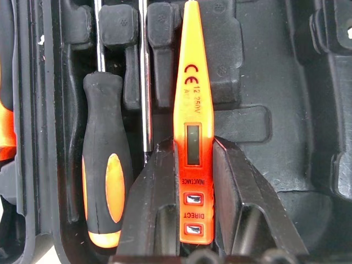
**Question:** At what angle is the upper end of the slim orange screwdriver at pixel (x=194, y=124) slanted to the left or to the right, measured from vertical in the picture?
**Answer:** 2 degrees to the left

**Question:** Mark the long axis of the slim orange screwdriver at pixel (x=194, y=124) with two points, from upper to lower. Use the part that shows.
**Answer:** (x=190, y=0) and (x=197, y=244)

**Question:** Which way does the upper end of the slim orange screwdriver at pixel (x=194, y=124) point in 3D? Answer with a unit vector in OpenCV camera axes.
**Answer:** [-0.03, -1.00, -0.02]

